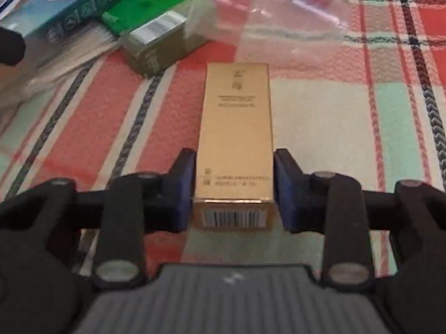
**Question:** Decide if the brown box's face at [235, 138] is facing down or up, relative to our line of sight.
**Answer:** Up

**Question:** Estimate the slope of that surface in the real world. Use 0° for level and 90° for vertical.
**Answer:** 5 deg

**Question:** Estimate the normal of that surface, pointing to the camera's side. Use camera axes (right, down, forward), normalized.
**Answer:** (-0.01, -0.58, -0.82)

